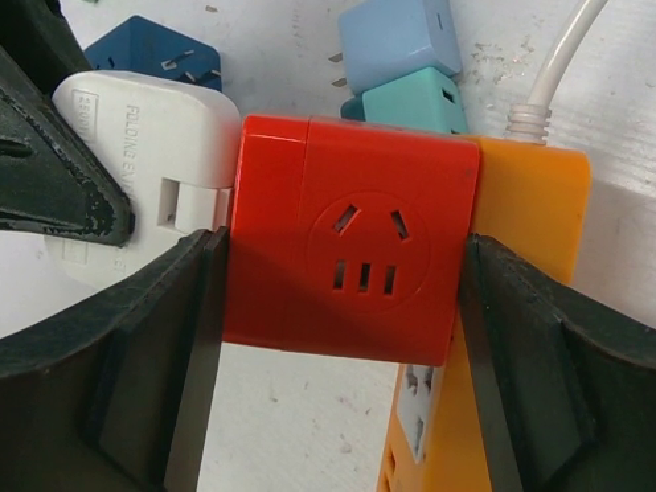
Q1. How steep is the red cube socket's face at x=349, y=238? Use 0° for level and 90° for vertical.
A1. 40 degrees.

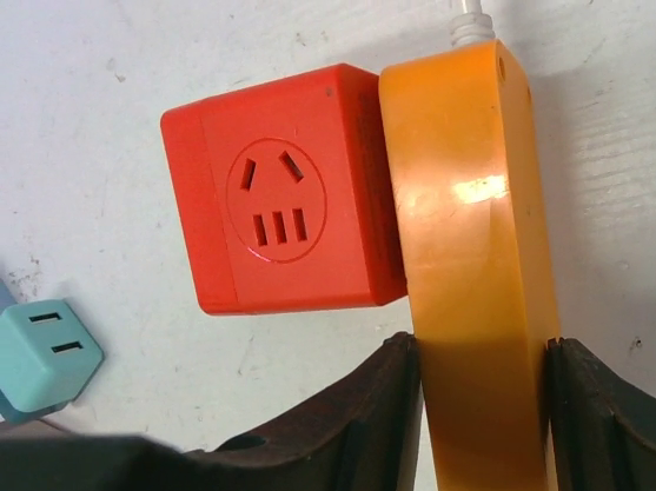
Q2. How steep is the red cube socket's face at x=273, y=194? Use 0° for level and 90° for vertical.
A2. 3 degrees.

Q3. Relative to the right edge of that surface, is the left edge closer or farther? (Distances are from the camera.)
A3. Farther.

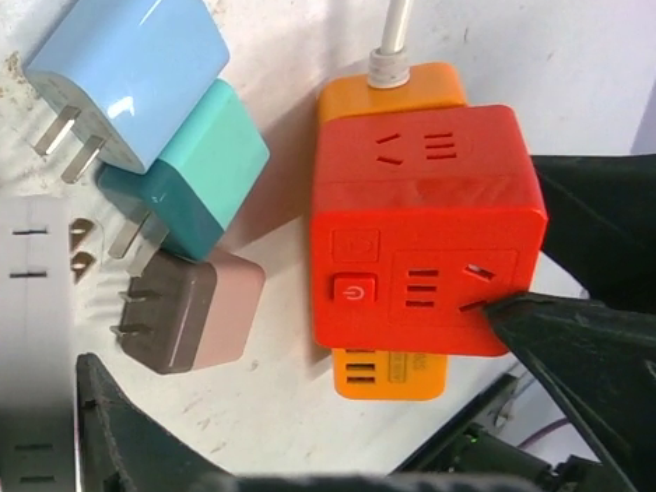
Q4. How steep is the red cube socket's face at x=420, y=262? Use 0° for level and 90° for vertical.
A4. 57 degrees.

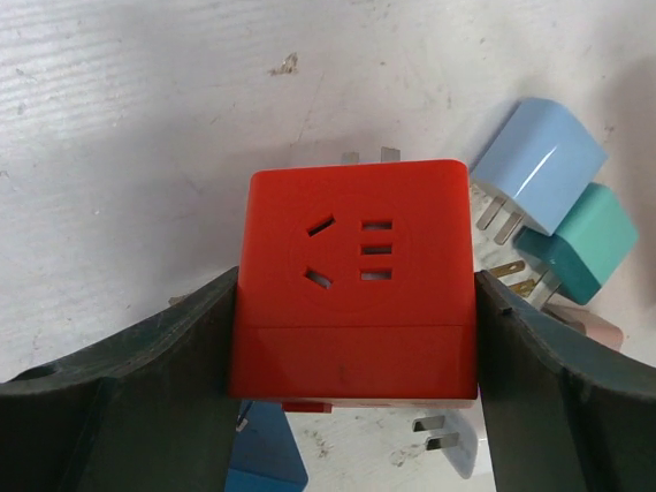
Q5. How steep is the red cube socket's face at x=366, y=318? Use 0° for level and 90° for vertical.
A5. 46 degrees.

